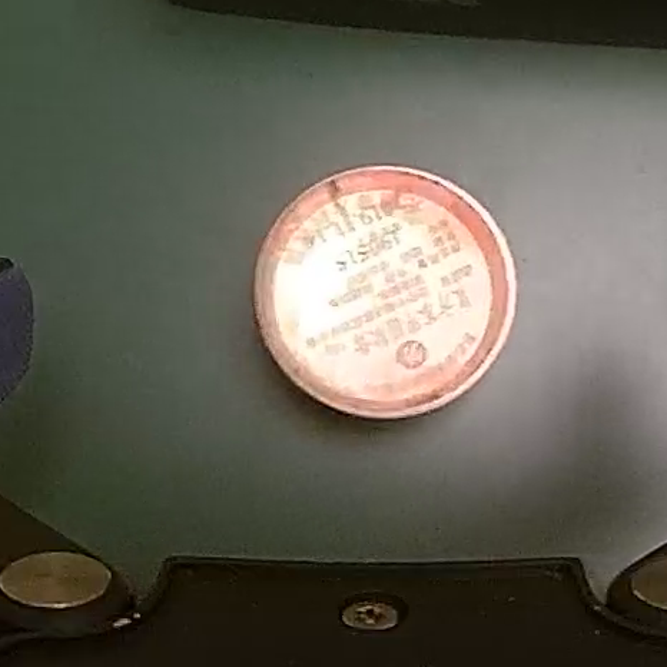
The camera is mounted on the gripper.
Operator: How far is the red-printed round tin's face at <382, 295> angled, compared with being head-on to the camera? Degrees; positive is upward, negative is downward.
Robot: 9
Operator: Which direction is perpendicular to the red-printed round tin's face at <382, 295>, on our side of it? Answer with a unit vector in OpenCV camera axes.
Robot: x=-0.02, y=-0.13, z=-0.99
